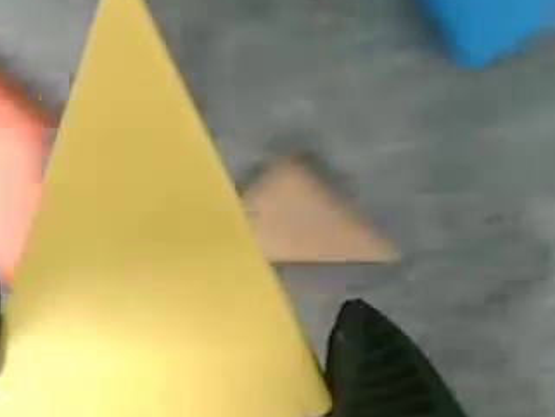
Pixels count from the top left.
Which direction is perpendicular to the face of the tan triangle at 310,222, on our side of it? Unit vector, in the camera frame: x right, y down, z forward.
(0.19, 0.39, -0.90)

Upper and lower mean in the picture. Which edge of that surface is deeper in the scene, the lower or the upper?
the lower edge

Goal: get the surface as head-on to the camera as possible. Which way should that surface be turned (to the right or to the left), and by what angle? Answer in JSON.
{"turn": "left", "degrees": 14}

